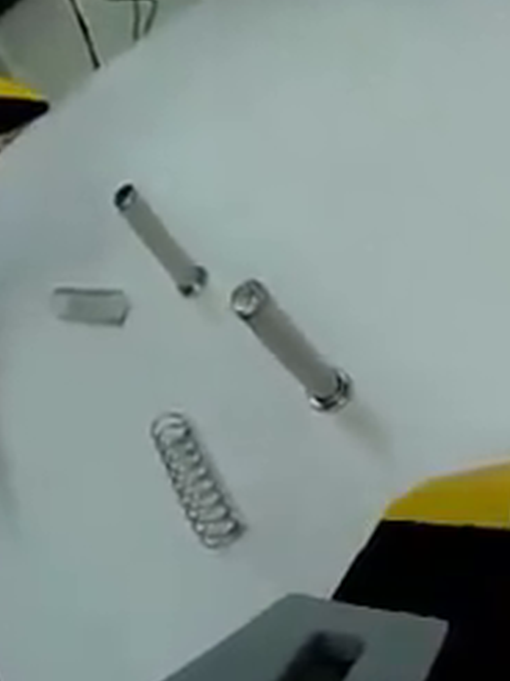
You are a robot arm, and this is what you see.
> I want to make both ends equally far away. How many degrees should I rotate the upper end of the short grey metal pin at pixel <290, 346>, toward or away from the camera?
turn it away from the camera by 48°
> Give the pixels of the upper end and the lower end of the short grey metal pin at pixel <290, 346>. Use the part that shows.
<239, 286> and <343, 404>
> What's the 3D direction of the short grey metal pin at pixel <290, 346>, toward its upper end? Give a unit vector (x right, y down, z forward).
x=-0.49, y=-0.52, z=-0.70
